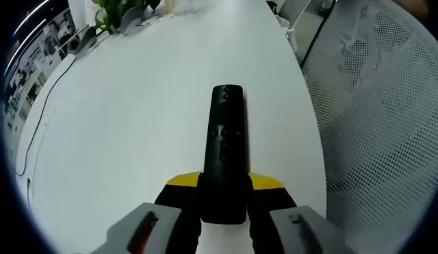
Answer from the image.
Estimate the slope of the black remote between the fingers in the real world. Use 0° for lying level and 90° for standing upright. 3 degrees.
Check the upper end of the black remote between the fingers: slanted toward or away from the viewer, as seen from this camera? Away from the viewer.
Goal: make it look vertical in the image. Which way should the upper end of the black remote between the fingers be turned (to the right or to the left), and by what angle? Turn it to the left by 2 degrees.
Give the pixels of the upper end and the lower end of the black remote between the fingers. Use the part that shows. 227,84 and 222,224
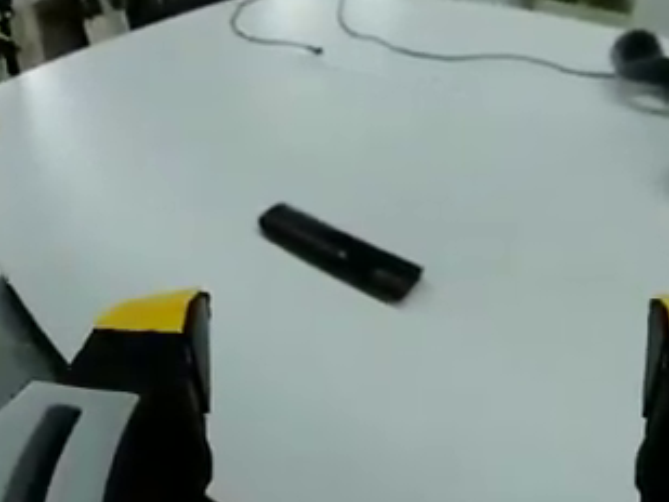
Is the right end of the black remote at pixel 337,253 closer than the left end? Yes.
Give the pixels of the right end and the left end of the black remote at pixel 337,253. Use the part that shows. 414,290 and 263,212
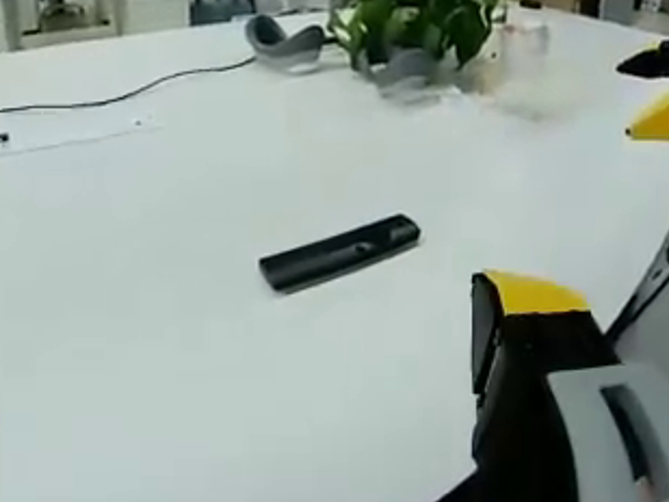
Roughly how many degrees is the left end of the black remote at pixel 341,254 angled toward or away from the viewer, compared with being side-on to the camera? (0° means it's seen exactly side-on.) Toward the viewer by 26 degrees.
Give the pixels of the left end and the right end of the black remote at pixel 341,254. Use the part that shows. 263,279 and 417,224
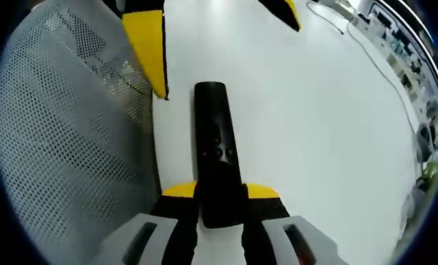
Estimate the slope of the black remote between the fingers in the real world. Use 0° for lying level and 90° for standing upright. 1 degree.
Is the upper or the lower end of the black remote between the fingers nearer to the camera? The lower end.
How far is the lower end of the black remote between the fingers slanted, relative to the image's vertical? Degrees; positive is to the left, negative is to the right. -6
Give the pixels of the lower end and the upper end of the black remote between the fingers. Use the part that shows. 224,227 and 209,81
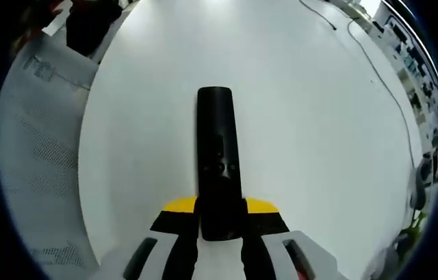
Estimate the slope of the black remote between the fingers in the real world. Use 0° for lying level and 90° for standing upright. 2 degrees.
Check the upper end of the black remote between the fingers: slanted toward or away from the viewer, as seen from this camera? Away from the viewer.
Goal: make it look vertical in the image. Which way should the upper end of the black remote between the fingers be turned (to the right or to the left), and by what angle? Turn it to the right by 3 degrees.
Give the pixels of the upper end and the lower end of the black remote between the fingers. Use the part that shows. 215,86 and 223,240
